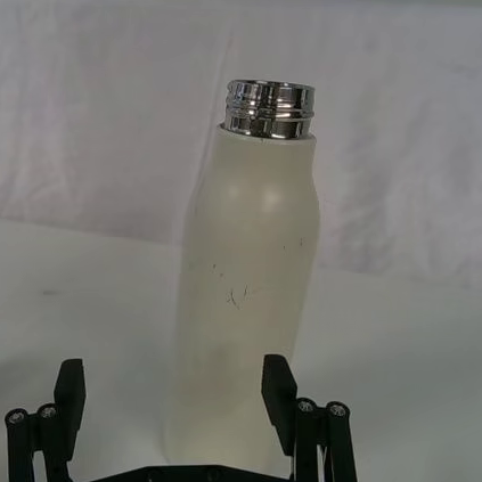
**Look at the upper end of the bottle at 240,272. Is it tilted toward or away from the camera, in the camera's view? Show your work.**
Ends: upper 276,81; lower 200,471
Axis, lower to upper (right, down, forward): [0.18, -0.94, -0.30]
Result: Toward

